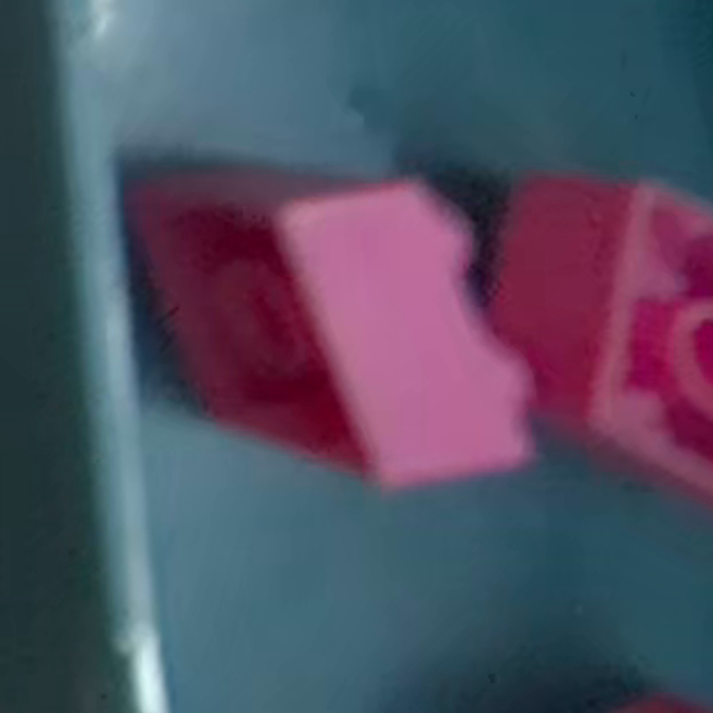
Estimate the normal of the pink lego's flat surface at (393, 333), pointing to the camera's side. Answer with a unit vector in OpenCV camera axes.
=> [0.62, 0.08, -0.78]
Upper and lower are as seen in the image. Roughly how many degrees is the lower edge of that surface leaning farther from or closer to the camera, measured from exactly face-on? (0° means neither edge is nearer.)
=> 5 degrees farther from the camera
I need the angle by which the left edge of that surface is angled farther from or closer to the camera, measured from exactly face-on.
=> 39 degrees closer to the camera
